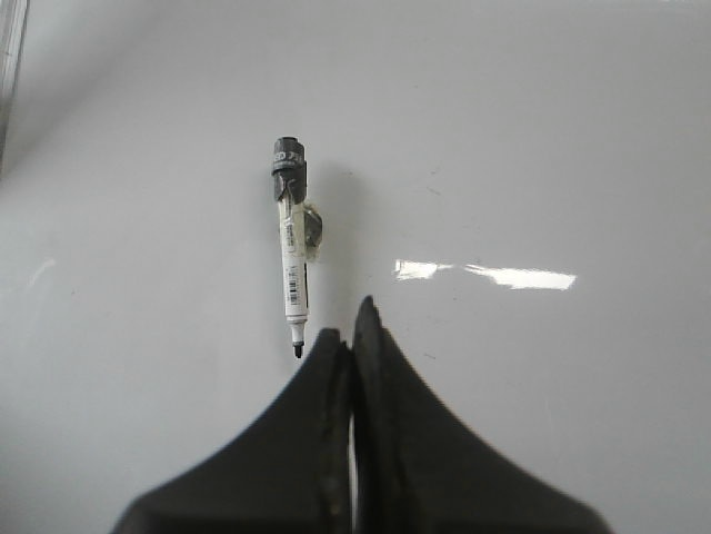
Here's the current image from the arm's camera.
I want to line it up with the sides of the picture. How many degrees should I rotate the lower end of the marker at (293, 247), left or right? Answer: Turn it left by 2 degrees.
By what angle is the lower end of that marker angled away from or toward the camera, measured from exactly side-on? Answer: Toward the camera by 2 degrees.
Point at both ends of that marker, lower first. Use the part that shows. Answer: (297, 357) and (288, 137)
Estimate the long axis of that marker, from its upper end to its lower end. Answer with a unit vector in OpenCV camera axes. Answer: x=0.05, y=1.00, z=0.01
